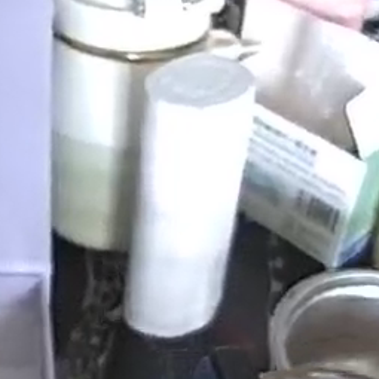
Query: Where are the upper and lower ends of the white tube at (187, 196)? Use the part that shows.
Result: (203, 53) and (167, 338)
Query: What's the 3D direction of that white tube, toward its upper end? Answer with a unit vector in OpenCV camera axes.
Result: x=0.10, y=-0.83, z=-0.55
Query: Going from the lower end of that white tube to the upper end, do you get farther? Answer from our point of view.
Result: nope
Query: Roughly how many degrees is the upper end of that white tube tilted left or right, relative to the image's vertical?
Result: 7° right
